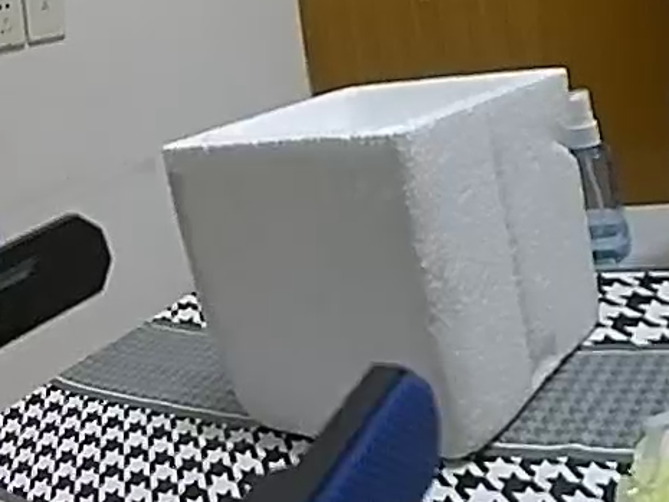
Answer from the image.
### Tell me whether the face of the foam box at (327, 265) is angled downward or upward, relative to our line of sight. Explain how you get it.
Normal (right, down, forward): x=-0.61, y=0.33, z=-0.72
Result: down

